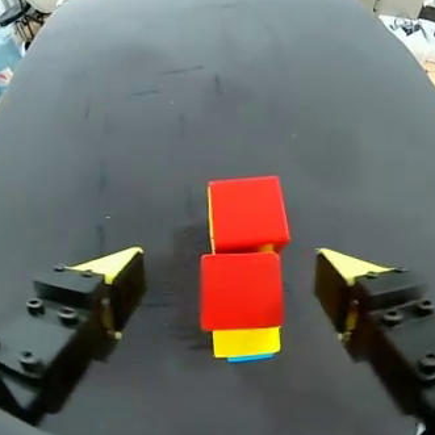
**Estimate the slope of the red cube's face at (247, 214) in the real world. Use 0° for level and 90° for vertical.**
1°.

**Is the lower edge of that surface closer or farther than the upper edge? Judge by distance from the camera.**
Closer.

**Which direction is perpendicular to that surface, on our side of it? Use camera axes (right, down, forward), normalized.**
x=-0.05, y=-0.34, z=-0.94

